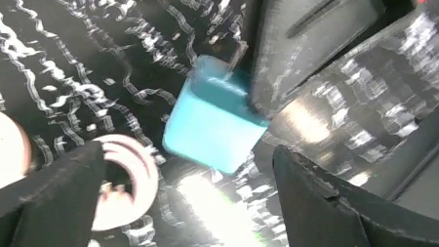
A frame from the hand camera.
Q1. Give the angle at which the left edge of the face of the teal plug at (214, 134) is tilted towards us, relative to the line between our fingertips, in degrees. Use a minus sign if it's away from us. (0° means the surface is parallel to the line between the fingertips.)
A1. -9

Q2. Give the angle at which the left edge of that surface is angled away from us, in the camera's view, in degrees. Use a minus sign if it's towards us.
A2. 8

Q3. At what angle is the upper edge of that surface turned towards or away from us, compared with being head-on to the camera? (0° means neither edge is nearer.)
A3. 34 deg towards

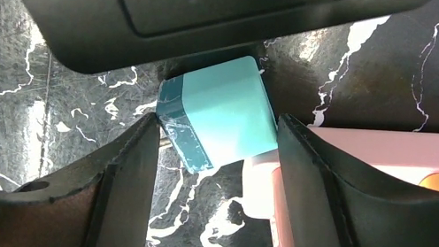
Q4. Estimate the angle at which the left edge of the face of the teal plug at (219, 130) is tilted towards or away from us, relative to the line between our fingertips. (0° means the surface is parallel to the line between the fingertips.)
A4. 0 deg

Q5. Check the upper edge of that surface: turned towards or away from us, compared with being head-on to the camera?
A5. towards

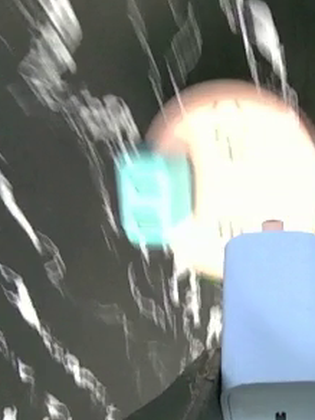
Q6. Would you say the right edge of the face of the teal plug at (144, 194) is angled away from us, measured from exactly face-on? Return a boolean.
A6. false

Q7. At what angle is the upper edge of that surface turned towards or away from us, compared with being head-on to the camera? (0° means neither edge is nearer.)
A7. 12 deg towards

